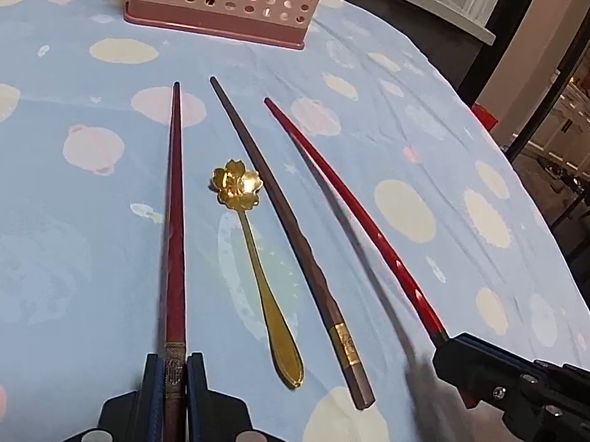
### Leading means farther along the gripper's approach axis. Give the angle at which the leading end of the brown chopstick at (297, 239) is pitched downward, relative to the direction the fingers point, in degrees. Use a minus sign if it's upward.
-42

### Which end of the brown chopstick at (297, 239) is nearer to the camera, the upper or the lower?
the lower end

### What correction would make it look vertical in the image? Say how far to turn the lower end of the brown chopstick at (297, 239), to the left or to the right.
turn it to the left by 25 degrees

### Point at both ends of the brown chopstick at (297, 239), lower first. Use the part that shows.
(367, 408) and (211, 77)

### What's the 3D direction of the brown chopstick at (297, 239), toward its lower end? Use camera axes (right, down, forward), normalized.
[0.38, 0.77, -0.51]

